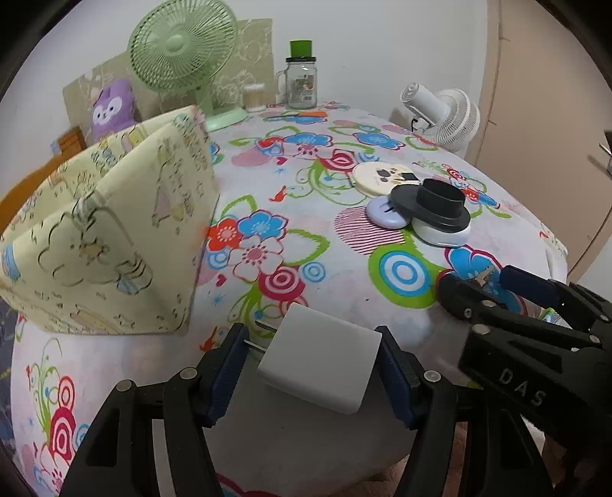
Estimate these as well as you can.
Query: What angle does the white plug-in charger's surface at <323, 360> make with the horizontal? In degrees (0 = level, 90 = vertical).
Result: 3 degrees
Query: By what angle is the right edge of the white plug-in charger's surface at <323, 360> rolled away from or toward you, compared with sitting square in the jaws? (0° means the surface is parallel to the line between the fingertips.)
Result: 1 degree away
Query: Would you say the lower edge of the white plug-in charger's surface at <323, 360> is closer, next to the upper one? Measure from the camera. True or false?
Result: True
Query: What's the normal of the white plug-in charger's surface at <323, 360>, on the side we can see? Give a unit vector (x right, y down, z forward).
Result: (0.02, -0.71, -0.71)
